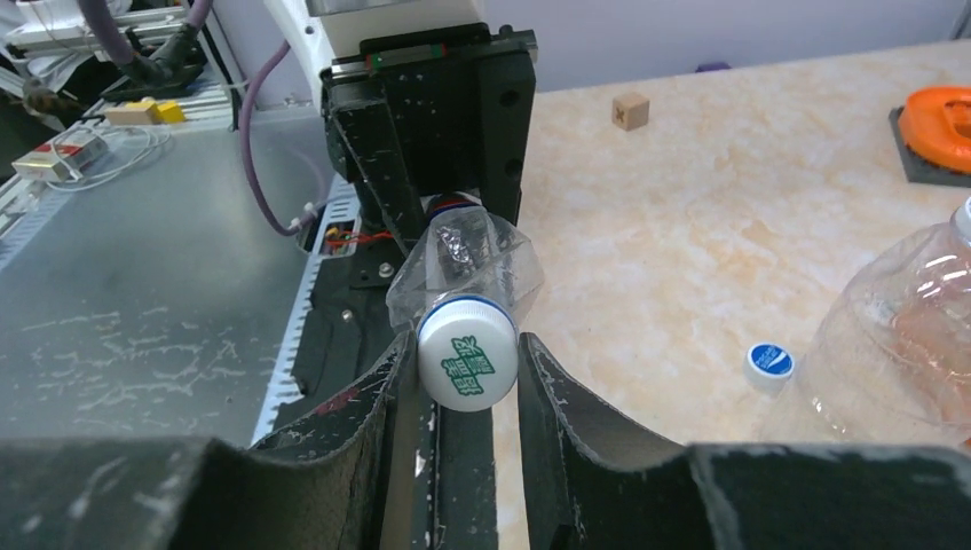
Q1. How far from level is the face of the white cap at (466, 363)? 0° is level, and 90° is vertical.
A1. 63 degrees

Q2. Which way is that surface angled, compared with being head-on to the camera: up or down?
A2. Down

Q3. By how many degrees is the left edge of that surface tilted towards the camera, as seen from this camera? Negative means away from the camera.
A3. 1

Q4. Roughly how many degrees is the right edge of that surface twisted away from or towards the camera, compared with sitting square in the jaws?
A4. 2 degrees away

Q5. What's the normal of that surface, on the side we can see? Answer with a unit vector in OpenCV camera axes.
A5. [0.04, 0.31, -0.95]

